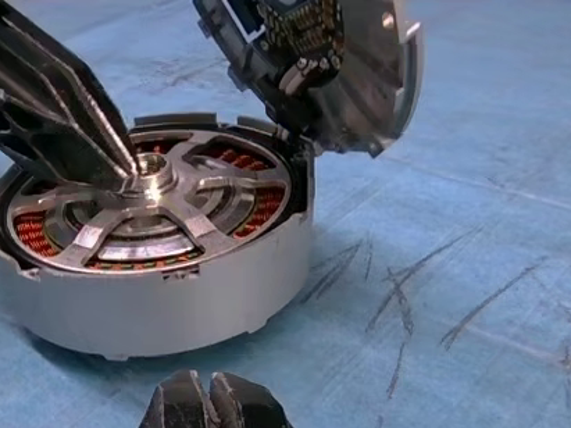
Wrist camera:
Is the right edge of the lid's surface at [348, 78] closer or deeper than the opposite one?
Closer.
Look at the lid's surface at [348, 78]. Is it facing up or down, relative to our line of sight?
Down.
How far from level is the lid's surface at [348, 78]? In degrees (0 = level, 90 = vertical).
78 degrees.
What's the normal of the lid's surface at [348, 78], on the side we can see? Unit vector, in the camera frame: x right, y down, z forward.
x=-0.71, y=0.51, z=-0.48
